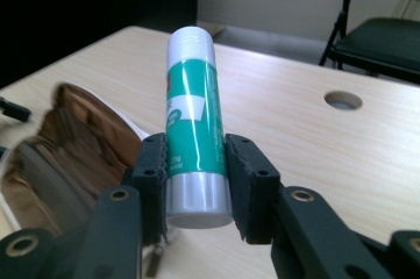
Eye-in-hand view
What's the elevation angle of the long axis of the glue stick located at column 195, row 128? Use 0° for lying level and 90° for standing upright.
15 degrees.

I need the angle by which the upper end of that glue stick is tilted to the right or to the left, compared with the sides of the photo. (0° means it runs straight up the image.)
2 degrees left.

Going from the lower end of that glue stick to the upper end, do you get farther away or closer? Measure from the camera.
Farther away.

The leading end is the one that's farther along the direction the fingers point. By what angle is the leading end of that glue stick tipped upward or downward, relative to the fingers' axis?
41 degrees up.

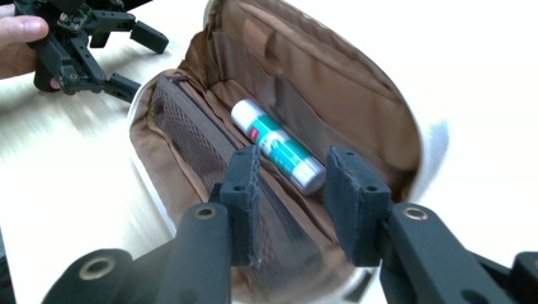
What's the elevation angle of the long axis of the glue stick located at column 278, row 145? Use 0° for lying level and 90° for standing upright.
3 degrees.

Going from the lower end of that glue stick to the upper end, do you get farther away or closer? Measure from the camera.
Farther away.

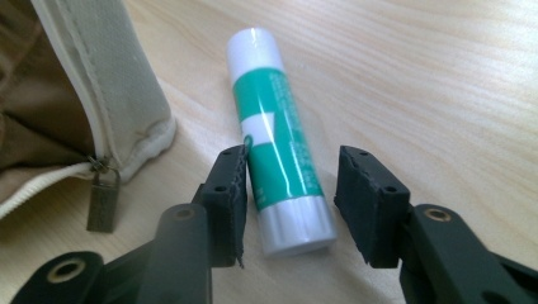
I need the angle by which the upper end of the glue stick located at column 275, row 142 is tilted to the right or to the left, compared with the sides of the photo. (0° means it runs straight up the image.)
13 degrees left.

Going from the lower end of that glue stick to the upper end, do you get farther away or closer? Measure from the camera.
Farther away.

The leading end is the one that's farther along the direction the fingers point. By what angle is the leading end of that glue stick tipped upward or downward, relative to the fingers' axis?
45 degrees up.

